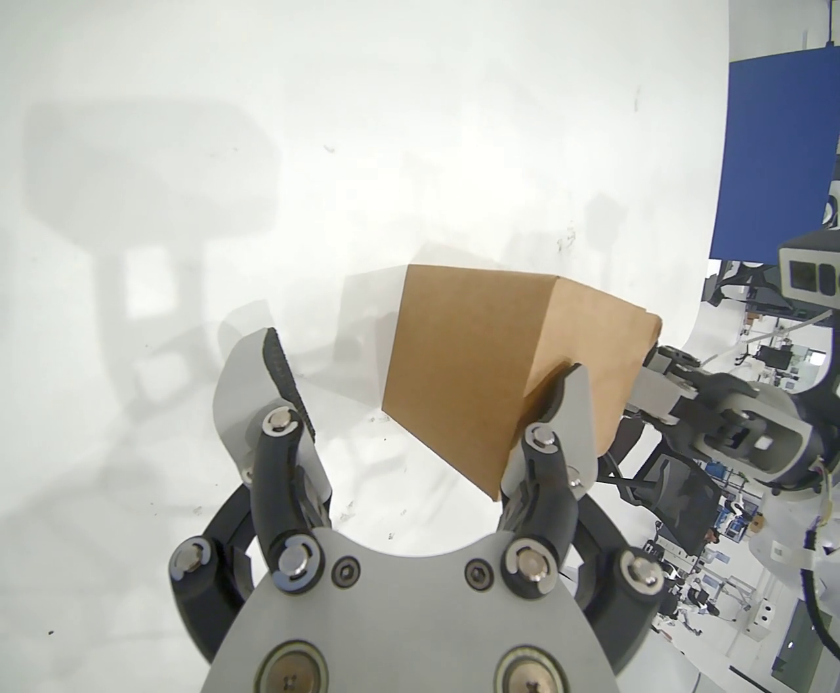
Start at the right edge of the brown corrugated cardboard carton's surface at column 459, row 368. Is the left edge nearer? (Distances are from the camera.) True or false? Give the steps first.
Normal (right, down, forward): [-0.77, -0.03, -0.64]
Result: False
